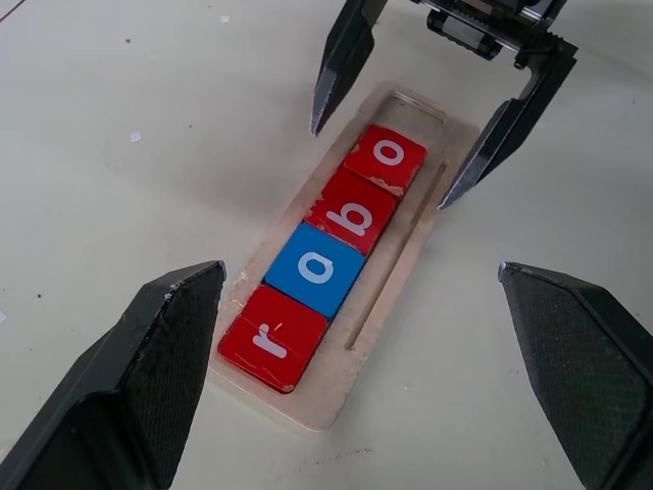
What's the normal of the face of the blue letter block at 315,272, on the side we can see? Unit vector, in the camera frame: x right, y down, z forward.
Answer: (0.11, -0.42, -0.90)
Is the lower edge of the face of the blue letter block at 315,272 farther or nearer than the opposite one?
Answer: Nearer
